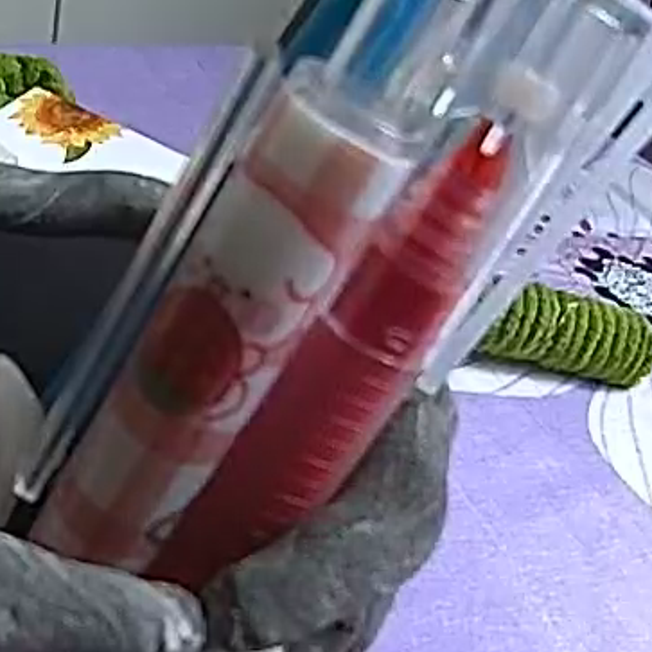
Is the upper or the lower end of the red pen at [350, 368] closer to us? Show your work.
Ends: upper [510, 132]; lower [181, 600]
Axis, lower to upper (right, down, forward): x=0.54, y=-0.79, z=-0.30
Result: The upper end
